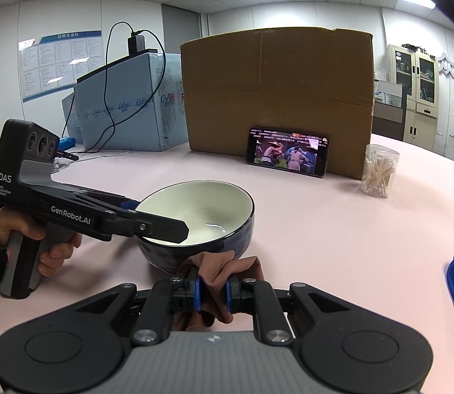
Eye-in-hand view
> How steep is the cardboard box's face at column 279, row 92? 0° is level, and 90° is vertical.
88 degrees
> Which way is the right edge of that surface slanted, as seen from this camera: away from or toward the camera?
toward
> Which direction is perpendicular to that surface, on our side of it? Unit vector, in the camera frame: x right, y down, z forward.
(-0.51, 0.39, -0.77)
